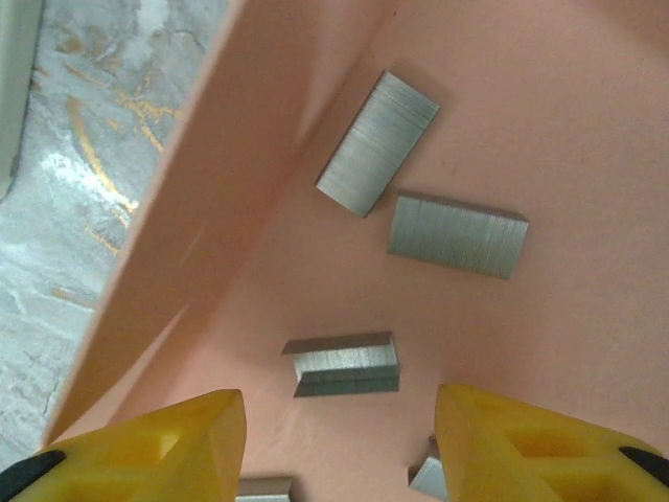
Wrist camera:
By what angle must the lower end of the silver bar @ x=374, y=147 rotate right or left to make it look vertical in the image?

Turn it 30° right

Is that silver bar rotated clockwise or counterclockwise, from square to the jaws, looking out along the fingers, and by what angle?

31° clockwise

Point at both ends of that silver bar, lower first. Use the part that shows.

x=340, y=204 and x=410, y=86

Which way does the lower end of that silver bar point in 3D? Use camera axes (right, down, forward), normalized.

[-0.49, 0.81, 0.33]

